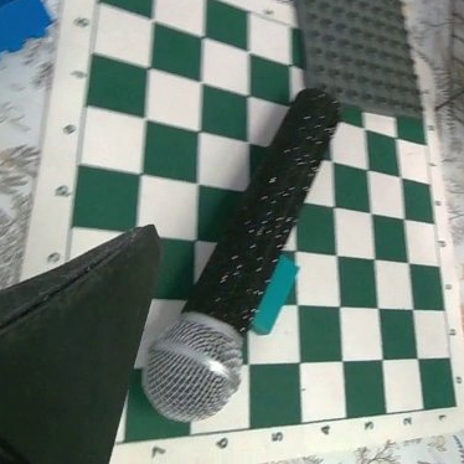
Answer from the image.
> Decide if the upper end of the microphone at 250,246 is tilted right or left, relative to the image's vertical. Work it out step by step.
Ends: upper 324,92; lower 169,418
Result: Right.
